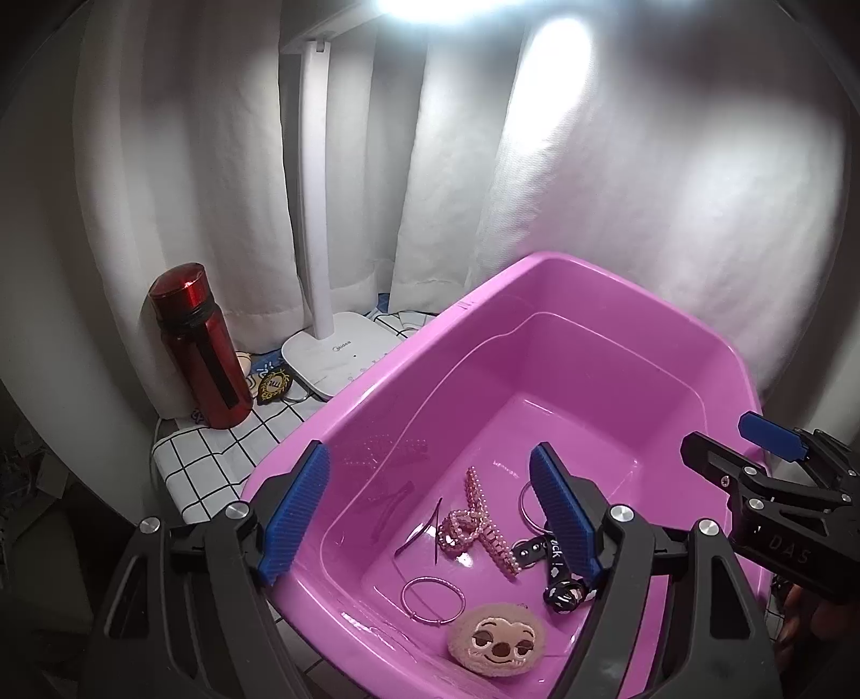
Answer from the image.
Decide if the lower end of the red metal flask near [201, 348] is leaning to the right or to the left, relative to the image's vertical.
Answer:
Right
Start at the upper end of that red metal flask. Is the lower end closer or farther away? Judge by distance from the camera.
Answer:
Farther away
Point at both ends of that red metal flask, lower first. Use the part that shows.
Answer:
[239, 424] and [173, 268]
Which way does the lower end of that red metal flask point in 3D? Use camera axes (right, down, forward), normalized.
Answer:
(0.01, 0.81, 0.58)
